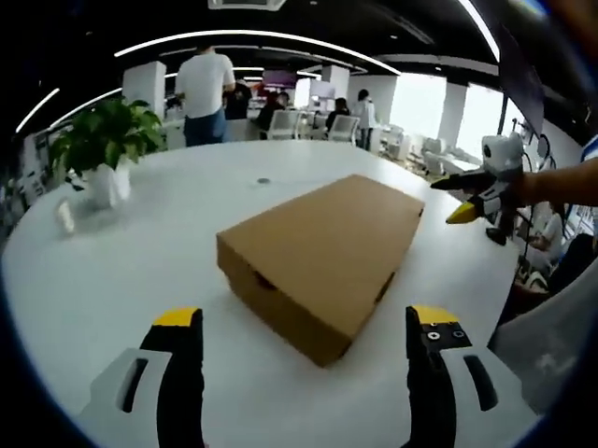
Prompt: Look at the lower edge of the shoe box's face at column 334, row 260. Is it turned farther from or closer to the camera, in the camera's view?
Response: closer to the camera

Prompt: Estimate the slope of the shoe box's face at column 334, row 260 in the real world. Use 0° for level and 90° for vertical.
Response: 1°

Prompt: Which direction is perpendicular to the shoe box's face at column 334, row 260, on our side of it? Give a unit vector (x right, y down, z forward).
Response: (0.09, -0.81, -0.58)

